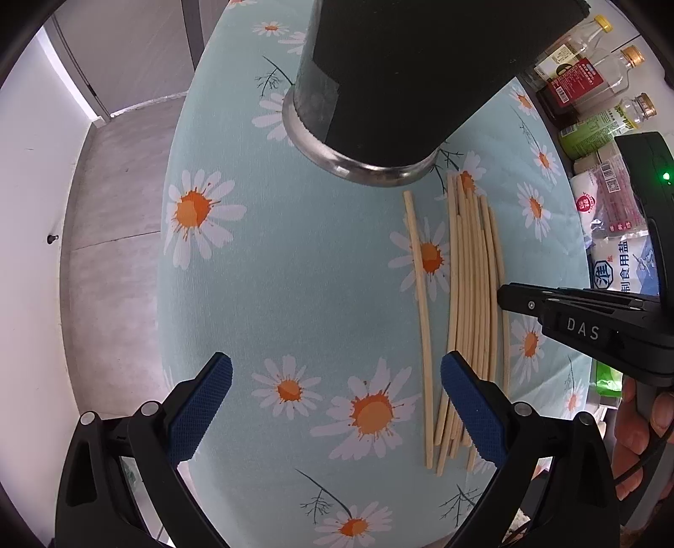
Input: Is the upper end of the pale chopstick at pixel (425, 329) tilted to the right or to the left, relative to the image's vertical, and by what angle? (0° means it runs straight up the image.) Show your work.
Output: Ends: upper (406, 190); lower (427, 469)
Result: to the left by 4°
